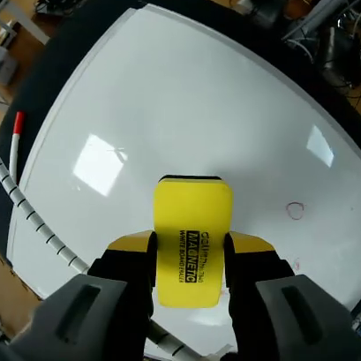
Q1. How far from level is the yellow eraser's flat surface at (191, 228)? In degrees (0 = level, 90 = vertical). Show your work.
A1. Normal (right, down, forward): x=-0.02, y=0.09, z=-1.00
Up: x=-0.01, y=0.10, z=-0.99
Result: 1 degree

